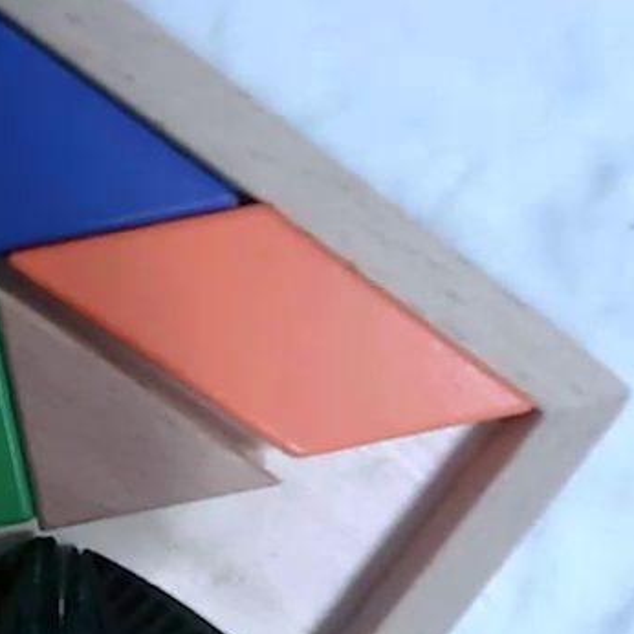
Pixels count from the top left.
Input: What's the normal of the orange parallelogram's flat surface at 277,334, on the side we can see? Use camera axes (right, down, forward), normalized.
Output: x=0.34, y=0.02, z=-0.94
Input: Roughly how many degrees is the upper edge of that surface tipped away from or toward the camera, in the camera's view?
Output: 3° toward
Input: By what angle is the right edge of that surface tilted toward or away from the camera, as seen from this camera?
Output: 17° away
